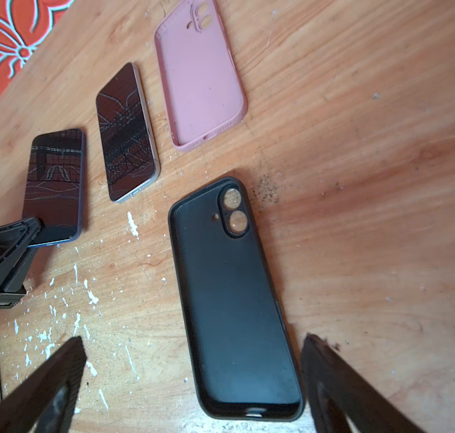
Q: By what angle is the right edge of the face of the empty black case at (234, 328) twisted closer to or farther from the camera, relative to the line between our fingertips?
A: 35 deg closer to the camera
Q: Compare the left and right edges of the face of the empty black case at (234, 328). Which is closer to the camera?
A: the right edge
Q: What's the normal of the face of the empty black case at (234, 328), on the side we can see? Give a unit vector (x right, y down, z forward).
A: x=-0.44, y=-0.12, z=-0.89
